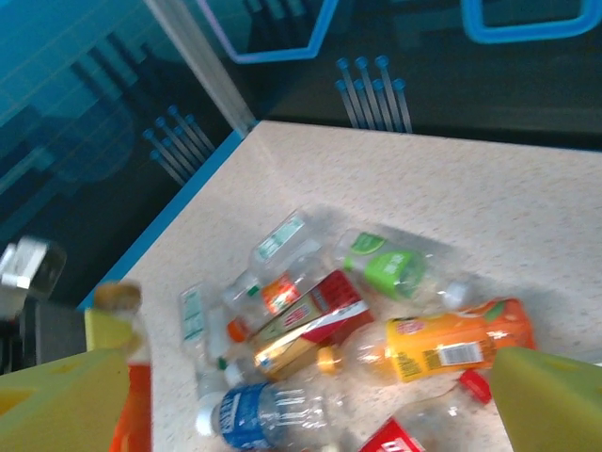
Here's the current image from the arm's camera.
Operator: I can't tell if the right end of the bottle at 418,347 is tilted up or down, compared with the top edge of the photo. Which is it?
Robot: up
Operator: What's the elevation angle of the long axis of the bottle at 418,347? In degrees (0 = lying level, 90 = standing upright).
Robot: 5°
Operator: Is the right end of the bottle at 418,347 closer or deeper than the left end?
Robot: closer
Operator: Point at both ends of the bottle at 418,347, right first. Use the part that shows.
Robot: 530,324 and 318,367
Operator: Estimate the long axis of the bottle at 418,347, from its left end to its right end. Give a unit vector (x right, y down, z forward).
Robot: (0.88, -0.32, -0.36)
